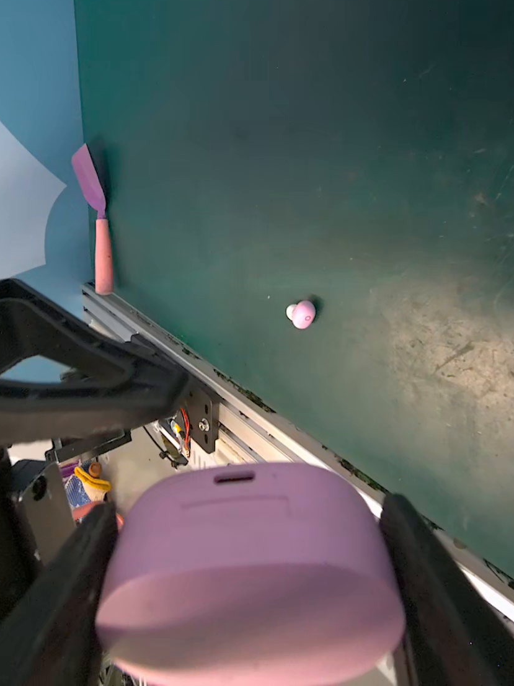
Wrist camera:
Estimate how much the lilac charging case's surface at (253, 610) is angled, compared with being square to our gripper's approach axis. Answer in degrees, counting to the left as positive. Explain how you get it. Normal (right, down, forward): [0.04, 0.51, -0.86]
Fingers: [-0.06, -0.57, 0.82]
Result: 1
